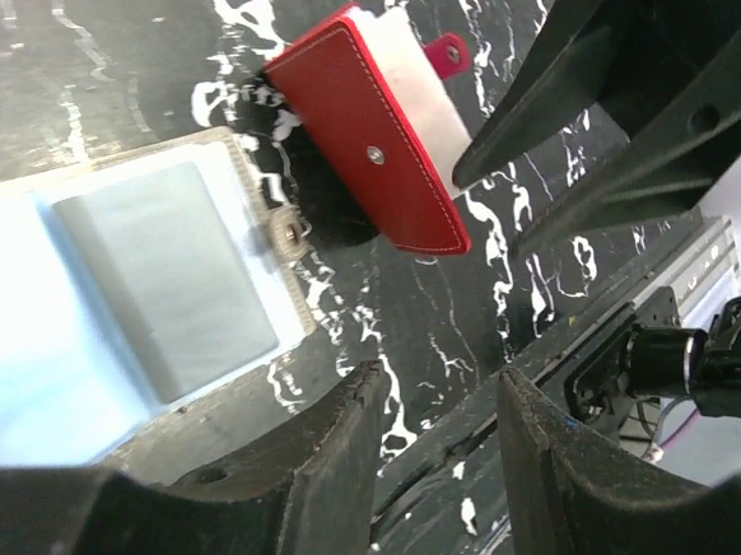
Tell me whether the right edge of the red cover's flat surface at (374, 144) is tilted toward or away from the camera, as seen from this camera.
toward the camera
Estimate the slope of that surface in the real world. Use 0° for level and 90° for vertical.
88 degrees
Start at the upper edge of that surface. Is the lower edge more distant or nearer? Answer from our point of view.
more distant
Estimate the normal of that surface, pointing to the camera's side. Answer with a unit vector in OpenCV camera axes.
(-0.63, 0.62, -0.46)
